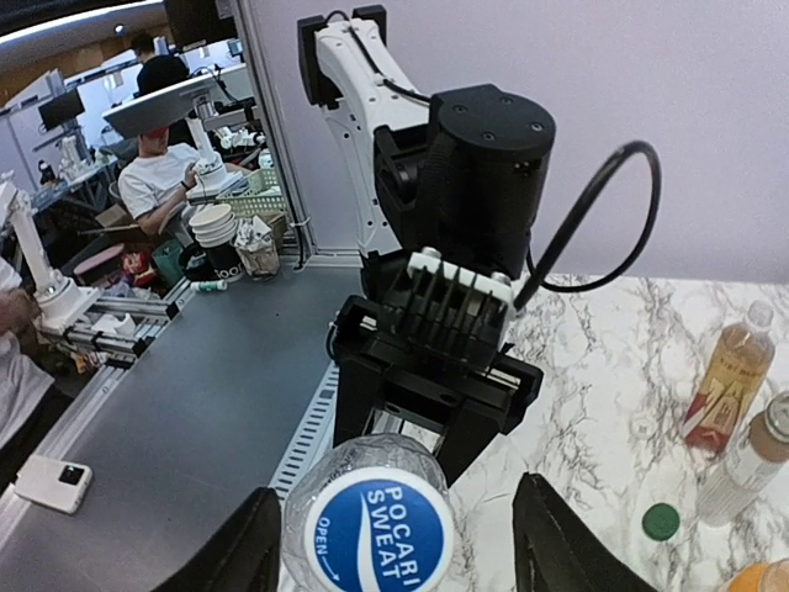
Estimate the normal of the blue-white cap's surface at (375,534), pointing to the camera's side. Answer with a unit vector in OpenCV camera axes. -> [0.11, -0.40, -0.91]
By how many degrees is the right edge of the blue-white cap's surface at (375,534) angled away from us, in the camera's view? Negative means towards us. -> 4
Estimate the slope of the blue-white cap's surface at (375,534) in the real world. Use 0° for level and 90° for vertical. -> 33 deg
